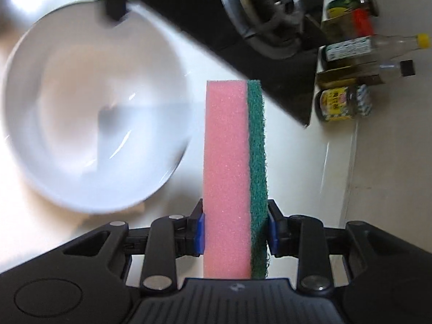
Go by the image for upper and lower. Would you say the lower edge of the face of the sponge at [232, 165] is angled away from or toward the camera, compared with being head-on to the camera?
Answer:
Toward.
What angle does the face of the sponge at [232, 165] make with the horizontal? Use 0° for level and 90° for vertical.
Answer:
51°.
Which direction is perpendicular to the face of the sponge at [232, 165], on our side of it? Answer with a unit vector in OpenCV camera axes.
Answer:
[-0.17, -0.32, -0.93]
